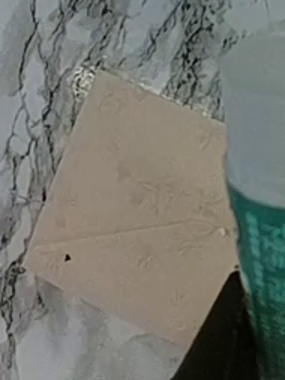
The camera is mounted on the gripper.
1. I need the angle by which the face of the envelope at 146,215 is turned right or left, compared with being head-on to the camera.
Left by 15 degrees.
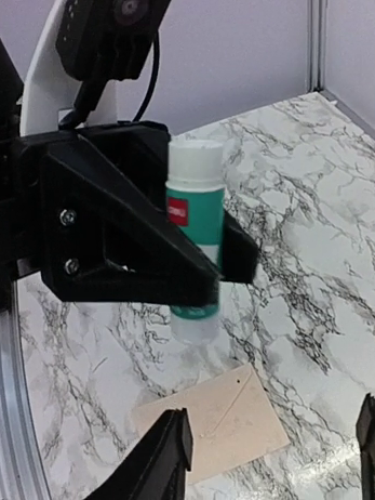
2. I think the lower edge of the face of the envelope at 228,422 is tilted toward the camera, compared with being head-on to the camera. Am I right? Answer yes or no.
Yes.
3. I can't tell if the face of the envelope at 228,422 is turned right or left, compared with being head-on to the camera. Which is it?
Left.
